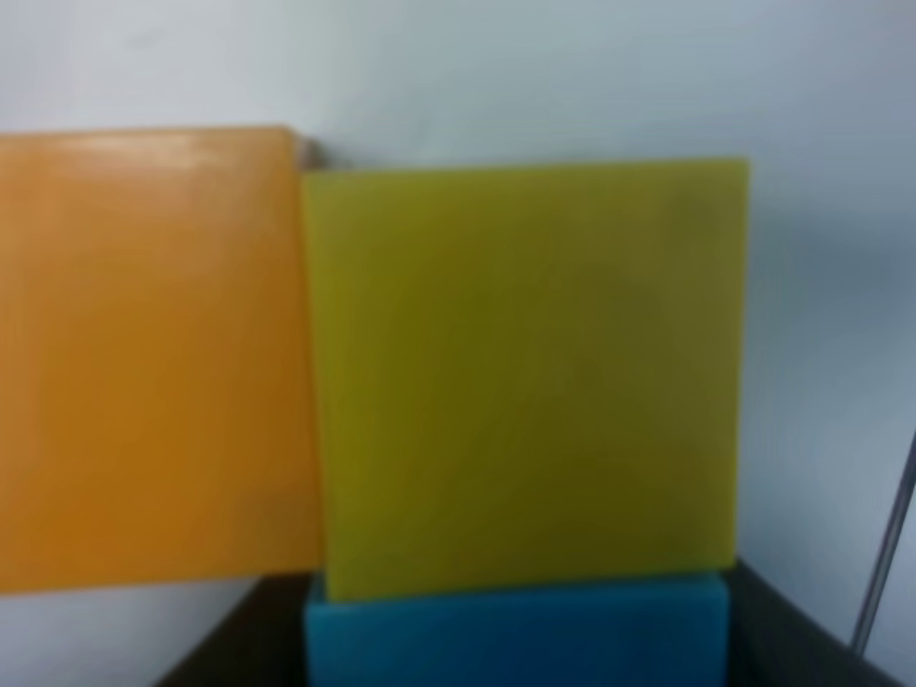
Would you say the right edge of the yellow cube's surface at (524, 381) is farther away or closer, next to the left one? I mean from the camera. farther away
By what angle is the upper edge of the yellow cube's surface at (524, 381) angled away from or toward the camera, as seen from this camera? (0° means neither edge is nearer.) toward by 15°
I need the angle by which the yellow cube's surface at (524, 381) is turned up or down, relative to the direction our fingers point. up by 10°
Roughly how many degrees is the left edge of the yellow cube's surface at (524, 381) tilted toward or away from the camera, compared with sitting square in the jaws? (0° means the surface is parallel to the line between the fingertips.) toward by 4°
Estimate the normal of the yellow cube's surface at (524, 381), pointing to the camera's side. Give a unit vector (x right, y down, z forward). [0.10, 0.22, -0.97]
